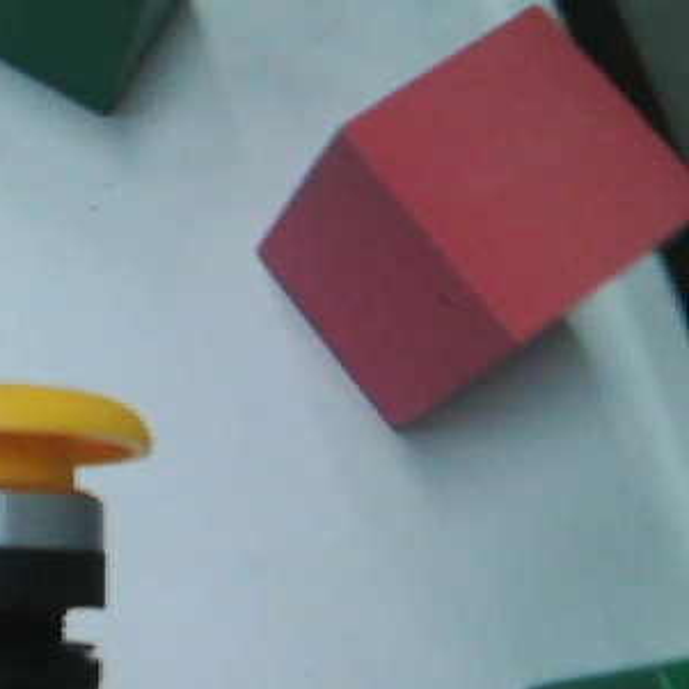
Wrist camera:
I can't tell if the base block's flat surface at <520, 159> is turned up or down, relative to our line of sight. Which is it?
up

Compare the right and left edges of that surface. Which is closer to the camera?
left

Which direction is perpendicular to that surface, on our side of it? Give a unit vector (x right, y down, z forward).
x=0.36, y=-0.39, z=-0.85

